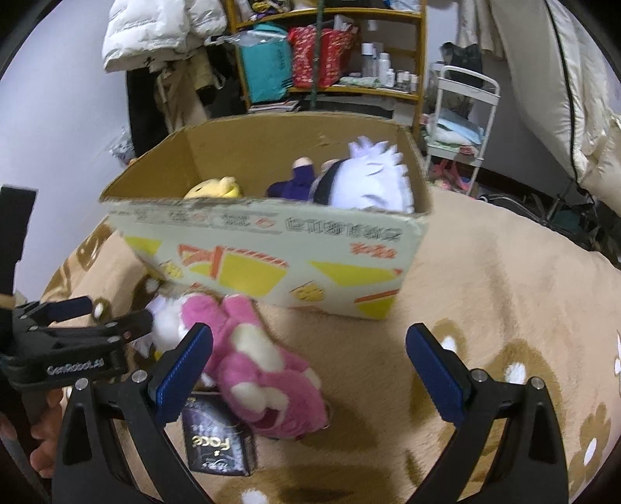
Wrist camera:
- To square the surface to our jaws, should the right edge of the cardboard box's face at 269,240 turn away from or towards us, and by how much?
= turn it 11 degrees away from us
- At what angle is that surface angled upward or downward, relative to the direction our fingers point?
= 37 degrees down
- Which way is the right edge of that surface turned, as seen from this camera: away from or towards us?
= towards
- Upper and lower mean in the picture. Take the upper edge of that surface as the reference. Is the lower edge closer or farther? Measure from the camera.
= farther
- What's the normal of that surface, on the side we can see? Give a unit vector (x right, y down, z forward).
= (-0.19, 0.76, -0.62)
